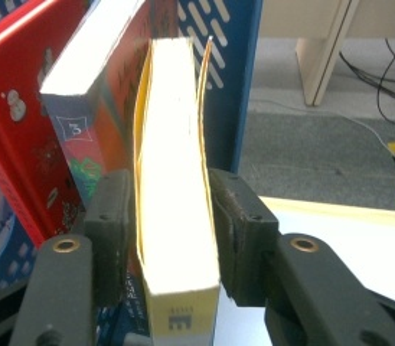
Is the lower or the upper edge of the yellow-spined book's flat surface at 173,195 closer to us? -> lower
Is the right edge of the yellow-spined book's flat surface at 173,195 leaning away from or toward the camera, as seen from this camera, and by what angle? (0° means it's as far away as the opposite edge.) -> 0 degrees
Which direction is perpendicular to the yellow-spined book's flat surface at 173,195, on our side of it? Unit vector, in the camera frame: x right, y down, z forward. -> (0.06, -0.63, -0.77)
